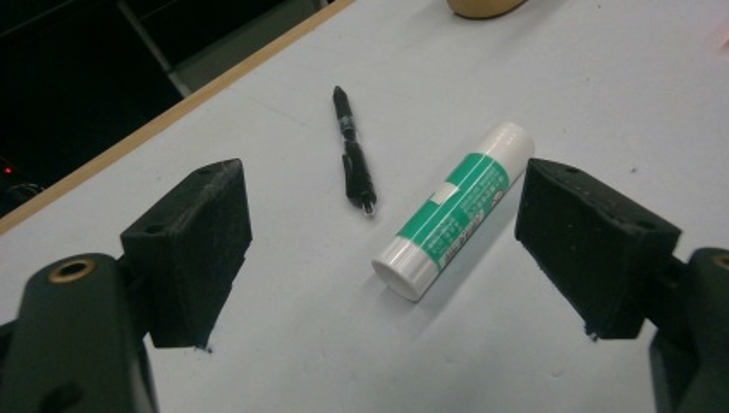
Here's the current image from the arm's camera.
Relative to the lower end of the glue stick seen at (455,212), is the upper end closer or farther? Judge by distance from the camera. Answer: Farther.
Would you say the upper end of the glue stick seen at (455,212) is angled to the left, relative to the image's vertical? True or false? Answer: False.
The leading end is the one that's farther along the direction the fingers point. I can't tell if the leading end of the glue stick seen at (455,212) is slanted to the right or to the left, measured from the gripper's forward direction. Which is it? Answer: To the right.
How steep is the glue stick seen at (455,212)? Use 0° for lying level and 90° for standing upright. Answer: 0 degrees.
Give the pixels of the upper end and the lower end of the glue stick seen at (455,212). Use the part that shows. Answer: (523,130) and (391,288)
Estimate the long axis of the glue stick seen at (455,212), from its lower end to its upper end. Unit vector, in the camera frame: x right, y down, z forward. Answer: [0.65, -0.67, 0.34]
